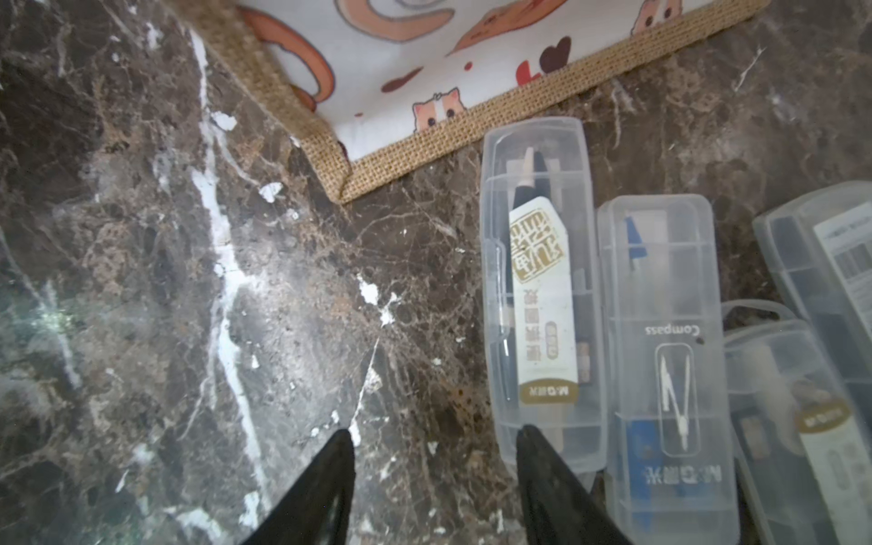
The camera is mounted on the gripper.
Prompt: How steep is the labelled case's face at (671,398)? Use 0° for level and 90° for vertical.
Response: 4 deg

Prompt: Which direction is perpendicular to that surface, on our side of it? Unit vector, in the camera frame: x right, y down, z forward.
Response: x=-0.07, y=-0.08, z=-0.99

